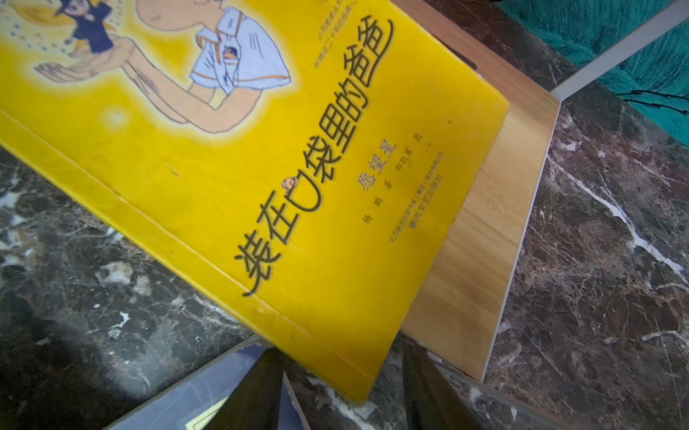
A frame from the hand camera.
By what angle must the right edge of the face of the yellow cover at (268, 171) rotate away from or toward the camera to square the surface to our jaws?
Turn it toward the camera by 9°.
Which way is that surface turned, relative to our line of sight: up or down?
Up.
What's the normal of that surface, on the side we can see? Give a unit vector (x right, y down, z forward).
[0.18, -0.24, -0.95]
